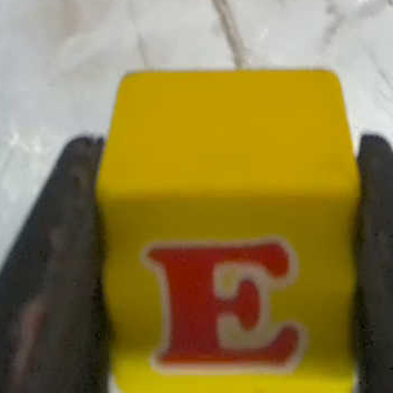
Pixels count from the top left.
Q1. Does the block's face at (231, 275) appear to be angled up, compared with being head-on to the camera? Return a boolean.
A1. false

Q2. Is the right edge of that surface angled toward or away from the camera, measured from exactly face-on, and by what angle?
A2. toward the camera by 2°

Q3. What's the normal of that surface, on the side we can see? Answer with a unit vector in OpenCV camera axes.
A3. [-0.06, 0.65, -0.75]

